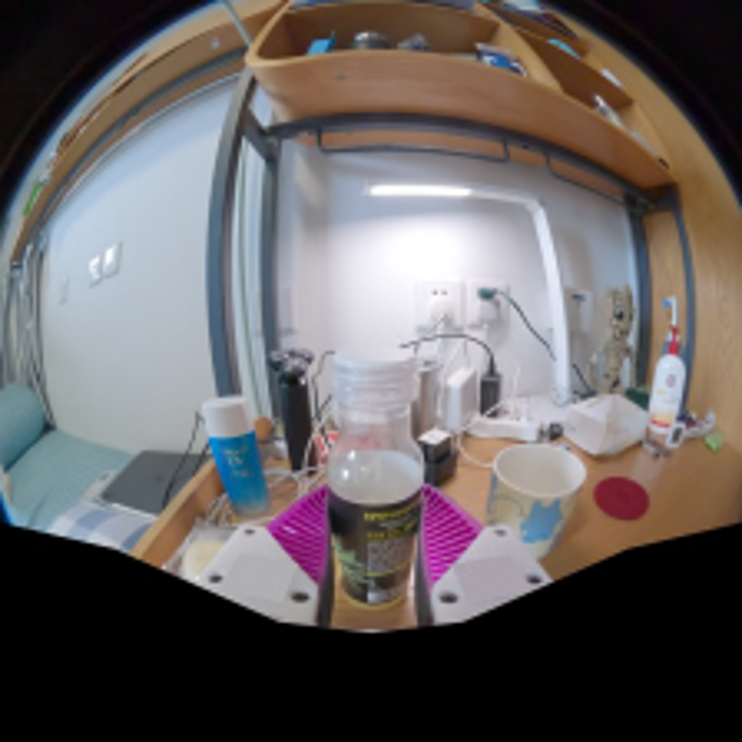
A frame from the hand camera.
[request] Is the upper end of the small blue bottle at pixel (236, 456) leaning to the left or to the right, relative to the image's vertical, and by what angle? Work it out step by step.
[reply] Ends: upper (223, 397); lower (254, 514)
Result: 15 degrees left
